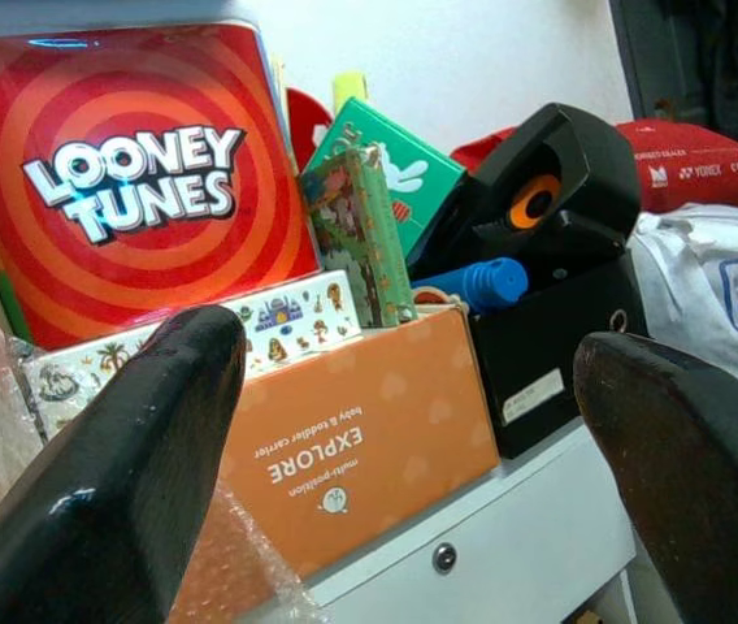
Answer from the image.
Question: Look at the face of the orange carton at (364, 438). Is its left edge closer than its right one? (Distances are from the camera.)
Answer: Yes.

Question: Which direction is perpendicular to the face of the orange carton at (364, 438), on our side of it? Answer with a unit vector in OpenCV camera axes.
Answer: x=0.45, y=-0.02, z=-0.89

